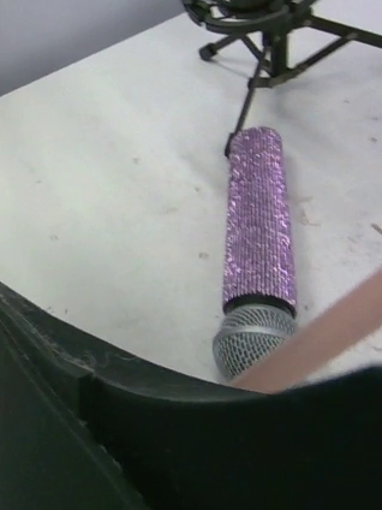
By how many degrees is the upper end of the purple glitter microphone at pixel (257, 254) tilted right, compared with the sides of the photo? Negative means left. 0
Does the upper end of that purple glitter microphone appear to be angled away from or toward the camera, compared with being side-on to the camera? away
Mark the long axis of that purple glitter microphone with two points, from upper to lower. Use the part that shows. (256, 128) and (257, 383)
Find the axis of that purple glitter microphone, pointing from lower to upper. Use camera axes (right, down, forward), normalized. (0.07, -0.72, 0.69)
